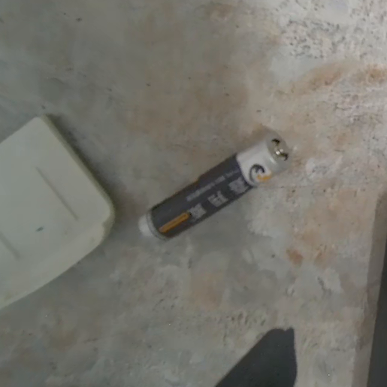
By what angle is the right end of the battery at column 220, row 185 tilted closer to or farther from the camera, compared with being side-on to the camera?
Closer to the camera by 36 degrees.
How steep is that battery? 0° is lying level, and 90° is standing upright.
1 degree.
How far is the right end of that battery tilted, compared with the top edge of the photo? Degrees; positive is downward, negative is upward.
-33
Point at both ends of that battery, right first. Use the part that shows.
column 285, row 143 and column 144, row 235
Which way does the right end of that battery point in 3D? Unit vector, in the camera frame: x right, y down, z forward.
[0.65, -0.44, -0.61]
